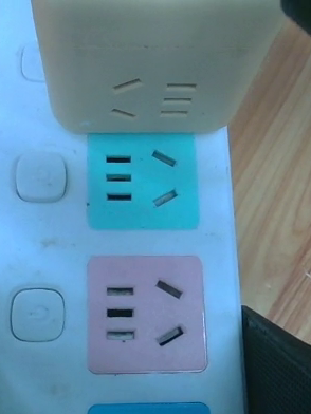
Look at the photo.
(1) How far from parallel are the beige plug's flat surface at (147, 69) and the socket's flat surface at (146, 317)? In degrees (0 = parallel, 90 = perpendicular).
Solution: 89°
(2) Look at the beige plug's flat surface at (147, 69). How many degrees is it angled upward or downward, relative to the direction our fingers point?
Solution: 25° downward
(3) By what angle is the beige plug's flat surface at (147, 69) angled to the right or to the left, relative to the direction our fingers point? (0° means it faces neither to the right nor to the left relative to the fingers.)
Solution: 0°
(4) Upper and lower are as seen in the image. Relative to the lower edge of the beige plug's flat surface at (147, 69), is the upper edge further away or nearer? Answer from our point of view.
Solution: Nearer
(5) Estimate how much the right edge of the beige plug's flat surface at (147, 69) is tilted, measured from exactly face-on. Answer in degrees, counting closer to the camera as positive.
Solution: -1
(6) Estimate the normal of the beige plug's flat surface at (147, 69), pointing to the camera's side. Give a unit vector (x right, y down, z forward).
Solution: (0.01, 0.93, -0.36)
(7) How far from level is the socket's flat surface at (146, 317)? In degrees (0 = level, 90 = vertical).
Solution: 0°
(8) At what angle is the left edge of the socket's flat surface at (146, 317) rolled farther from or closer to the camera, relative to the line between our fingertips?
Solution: 2° closer to the camera
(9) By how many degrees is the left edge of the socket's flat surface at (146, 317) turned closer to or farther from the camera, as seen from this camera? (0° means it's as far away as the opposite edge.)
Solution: 6° closer to the camera
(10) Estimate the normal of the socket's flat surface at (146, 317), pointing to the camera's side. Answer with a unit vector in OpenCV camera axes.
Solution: (0.12, -0.34, -0.93)
